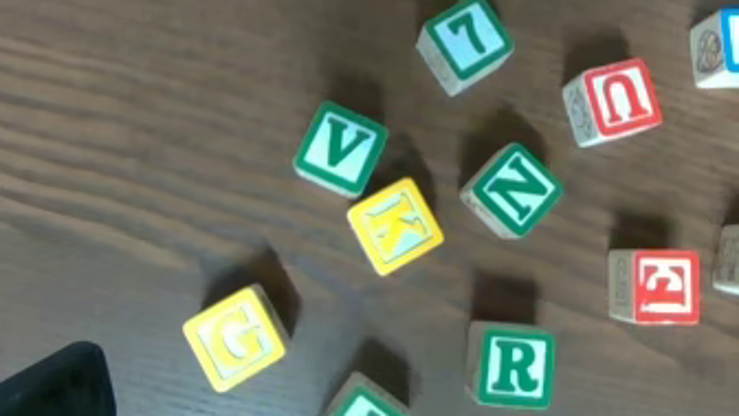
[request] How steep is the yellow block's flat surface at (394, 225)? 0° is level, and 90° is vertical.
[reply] 1°
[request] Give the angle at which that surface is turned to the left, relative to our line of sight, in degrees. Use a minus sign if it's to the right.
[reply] -5
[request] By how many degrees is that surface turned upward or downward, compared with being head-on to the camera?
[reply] up by 1°
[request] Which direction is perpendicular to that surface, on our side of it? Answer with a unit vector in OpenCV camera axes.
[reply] [0.05, -0.04, -1.00]
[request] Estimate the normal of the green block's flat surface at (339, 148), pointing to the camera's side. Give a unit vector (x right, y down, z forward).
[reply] [0.05, -0.06, -1.00]
